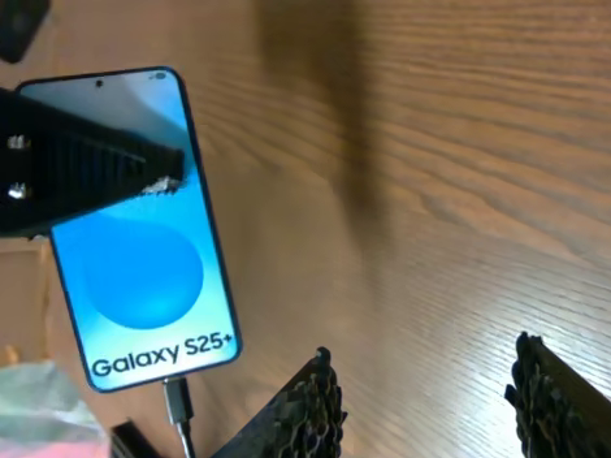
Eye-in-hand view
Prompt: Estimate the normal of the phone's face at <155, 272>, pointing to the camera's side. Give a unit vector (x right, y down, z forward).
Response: x=-0.04, y=0.01, z=-1.00

